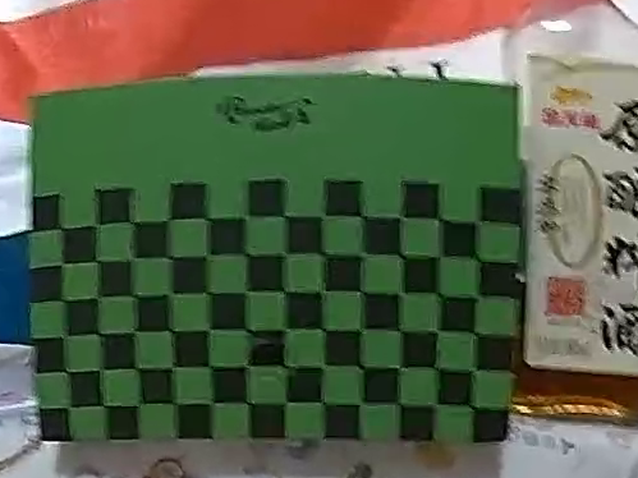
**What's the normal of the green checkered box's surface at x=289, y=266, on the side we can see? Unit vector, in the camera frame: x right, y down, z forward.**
(-0.01, -0.04, -1.00)

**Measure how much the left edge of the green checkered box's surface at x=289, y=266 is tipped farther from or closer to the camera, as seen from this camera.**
Farther by 3°.

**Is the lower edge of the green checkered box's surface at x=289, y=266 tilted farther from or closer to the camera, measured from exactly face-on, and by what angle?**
0°.

